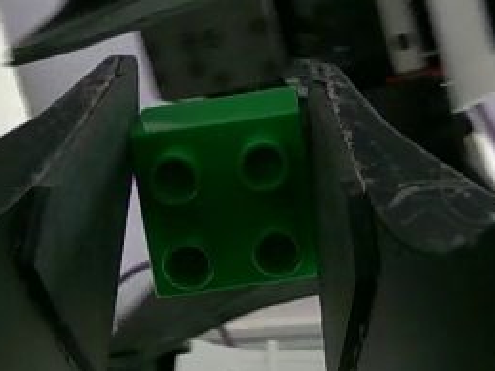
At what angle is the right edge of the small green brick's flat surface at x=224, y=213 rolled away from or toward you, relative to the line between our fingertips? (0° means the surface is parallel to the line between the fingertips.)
Toward me by 4 deg.

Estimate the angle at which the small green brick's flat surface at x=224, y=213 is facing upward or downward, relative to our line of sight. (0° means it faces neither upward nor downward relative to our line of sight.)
Downward by 27 deg.

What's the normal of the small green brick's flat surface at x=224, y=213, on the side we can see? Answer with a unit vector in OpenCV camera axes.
x=-0.09, y=0.43, z=-0.90

